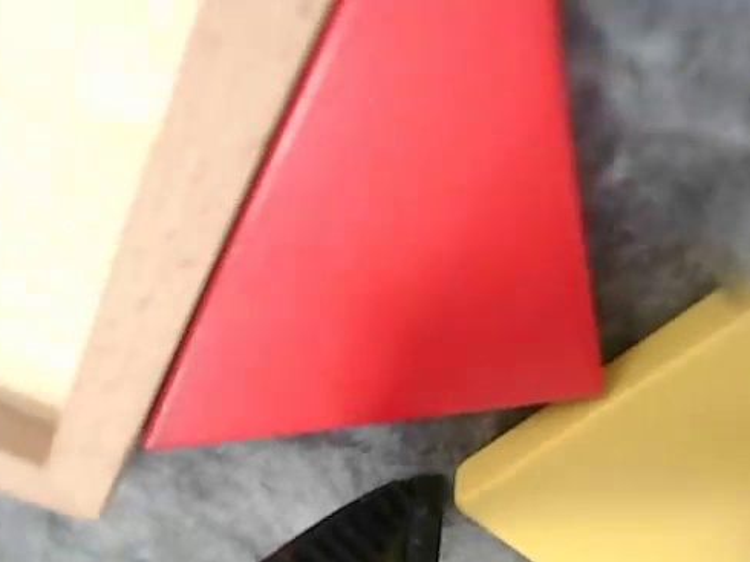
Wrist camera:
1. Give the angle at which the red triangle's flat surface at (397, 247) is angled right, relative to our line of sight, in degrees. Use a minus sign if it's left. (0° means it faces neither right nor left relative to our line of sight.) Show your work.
Normal (right, down, forward): x=-0.16, y=0.50, z=-0.85
Result: -9
